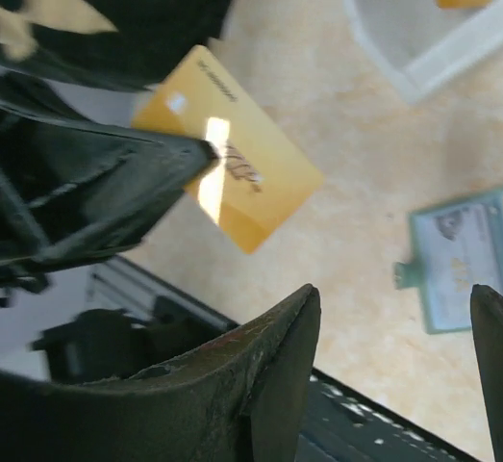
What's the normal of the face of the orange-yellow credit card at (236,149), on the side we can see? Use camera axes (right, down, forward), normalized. x=-0.45, y=0.09, z=-0.89
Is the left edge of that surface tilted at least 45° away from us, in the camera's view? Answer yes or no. no
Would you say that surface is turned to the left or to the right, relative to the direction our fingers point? left
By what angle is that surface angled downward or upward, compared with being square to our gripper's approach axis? up by 44°
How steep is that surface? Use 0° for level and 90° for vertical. 27°
